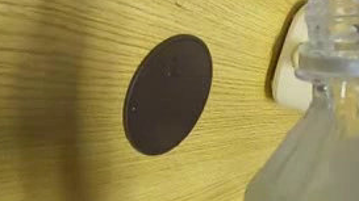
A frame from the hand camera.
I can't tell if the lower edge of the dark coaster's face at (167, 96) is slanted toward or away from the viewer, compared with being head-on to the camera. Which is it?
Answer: Away
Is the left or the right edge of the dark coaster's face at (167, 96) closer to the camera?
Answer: Left
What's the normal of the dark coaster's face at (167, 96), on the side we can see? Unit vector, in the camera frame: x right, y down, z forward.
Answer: x=0.76, y=0.22, z=-0.61
